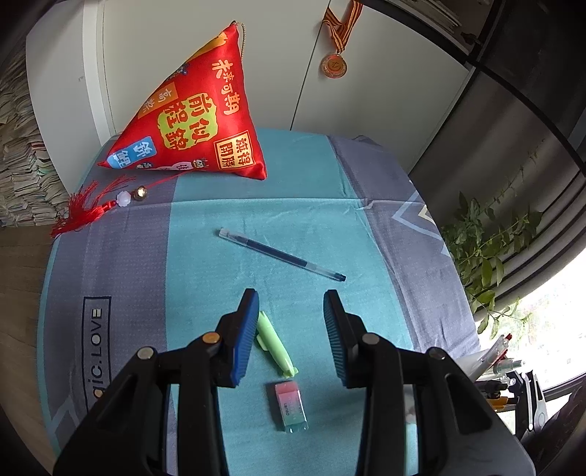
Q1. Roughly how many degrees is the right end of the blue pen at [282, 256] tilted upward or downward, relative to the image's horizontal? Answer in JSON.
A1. {"direction": "down", "degrees": 21}

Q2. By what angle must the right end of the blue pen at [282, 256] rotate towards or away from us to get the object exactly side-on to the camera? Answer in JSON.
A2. {"turn": "towards", "degrees": 2}

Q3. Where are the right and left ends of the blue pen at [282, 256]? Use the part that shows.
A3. [345, 279] and [219, 231]

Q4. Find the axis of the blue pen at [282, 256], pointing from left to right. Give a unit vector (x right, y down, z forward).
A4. [0.93, 0.36, 0.05]

